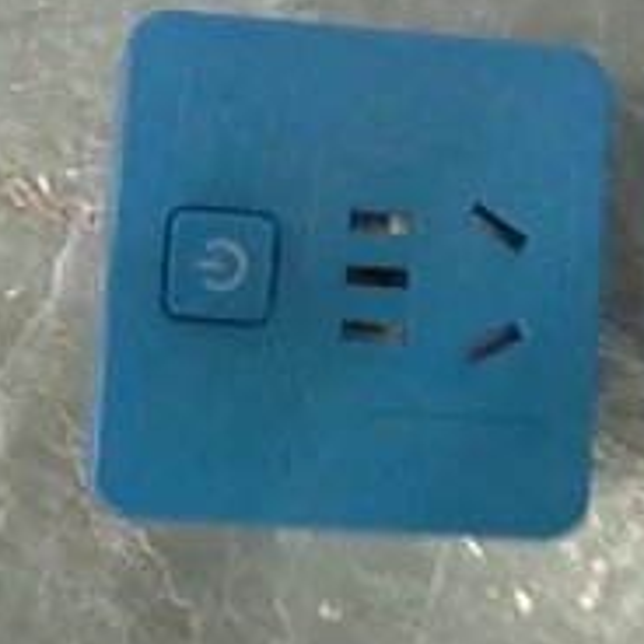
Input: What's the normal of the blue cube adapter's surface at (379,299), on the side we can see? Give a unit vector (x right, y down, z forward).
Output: [0.15, 0.05, -0.99]
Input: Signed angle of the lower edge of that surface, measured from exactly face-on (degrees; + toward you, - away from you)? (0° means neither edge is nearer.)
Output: -2
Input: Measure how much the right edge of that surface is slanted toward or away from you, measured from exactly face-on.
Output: 11 degrees away
